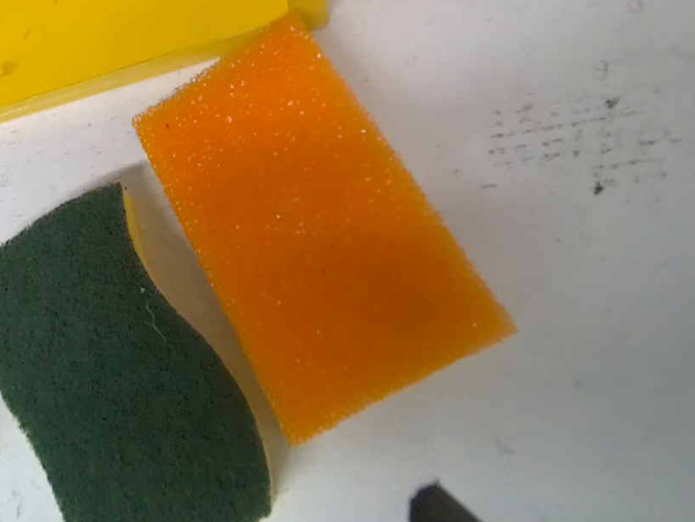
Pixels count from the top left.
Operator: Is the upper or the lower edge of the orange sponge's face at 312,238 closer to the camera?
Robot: Lower.
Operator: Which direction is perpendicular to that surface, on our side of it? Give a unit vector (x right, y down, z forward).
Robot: [-0.03, -0.15, -0.99]
